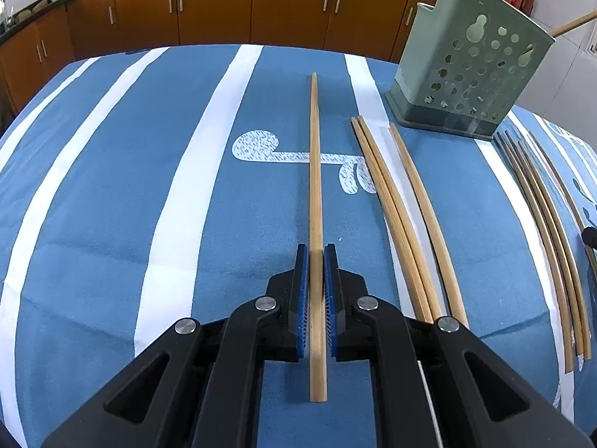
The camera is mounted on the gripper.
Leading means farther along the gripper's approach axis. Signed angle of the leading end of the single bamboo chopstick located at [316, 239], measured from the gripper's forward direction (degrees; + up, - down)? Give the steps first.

Ends: upper [314, 72]; lower [318, 402]
Axis, lower to upper (right, down, forward): x=0.03, y=-0.85, z=0.52
Fingers: x=0.05, y=-0.40, z=0.92
Result: 35

